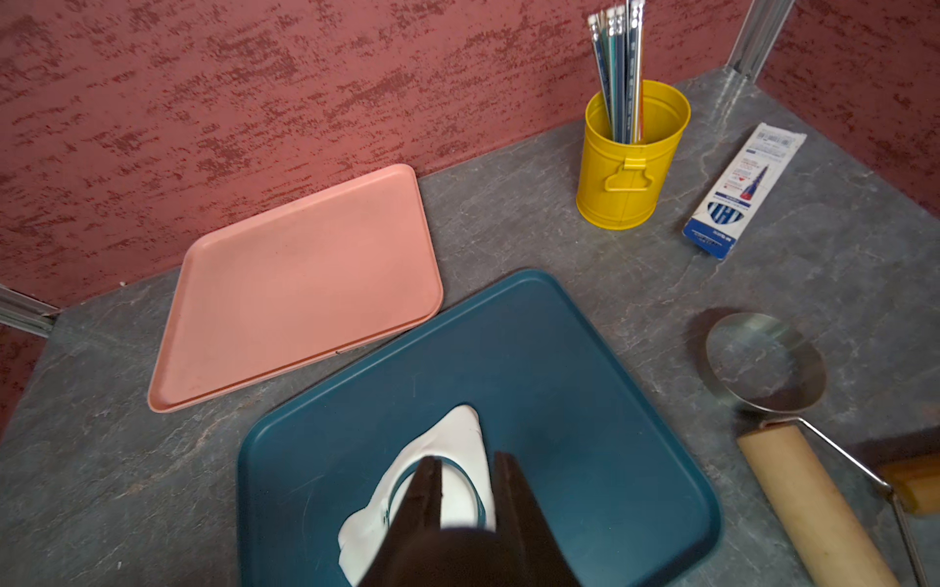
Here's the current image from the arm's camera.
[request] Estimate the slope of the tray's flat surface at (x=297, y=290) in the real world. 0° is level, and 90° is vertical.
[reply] 1 degree
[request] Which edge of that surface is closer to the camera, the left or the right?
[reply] right
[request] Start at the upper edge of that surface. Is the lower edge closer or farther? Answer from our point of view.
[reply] closer
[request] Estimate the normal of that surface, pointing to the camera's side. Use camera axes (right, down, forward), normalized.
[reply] x=-0.18, y=-0.48, z=-0.86
